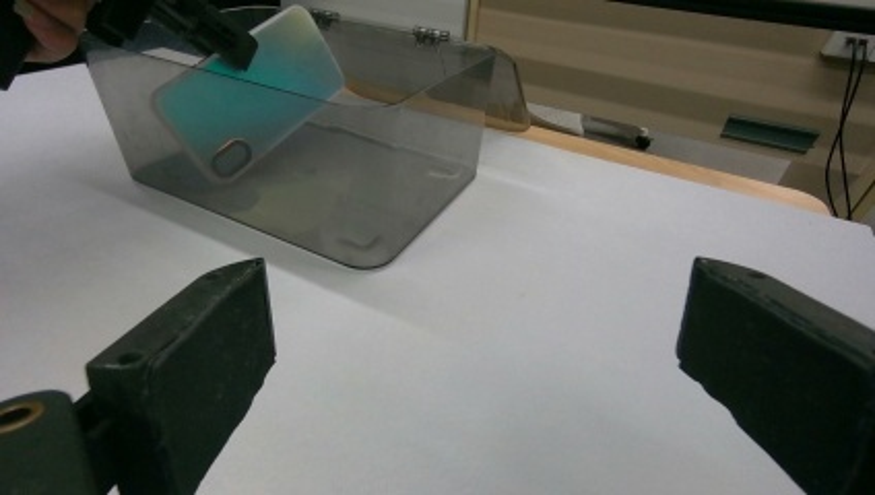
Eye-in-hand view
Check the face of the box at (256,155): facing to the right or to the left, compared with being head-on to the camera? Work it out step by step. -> Normal (right, down, forward): [-0.43, 0.51, -0.75]
Result: to the left
